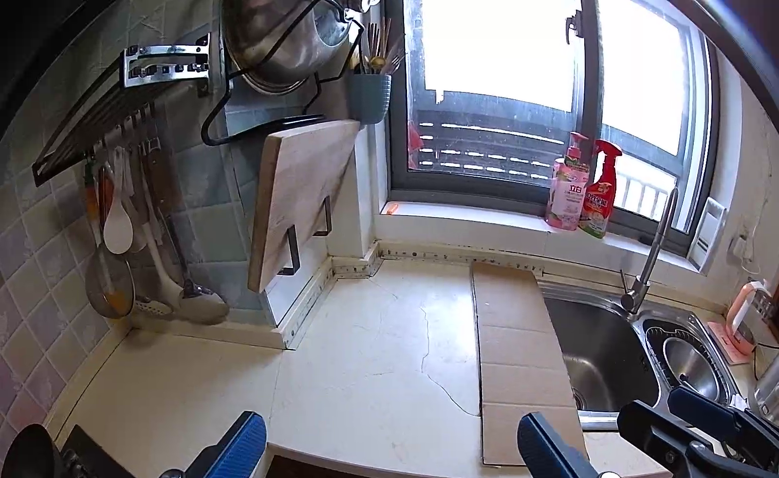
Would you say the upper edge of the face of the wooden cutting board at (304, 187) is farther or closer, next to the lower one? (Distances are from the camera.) closer
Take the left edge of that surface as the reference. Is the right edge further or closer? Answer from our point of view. further
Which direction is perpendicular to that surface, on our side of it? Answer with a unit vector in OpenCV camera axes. (0.93, 0.38, -0.03)
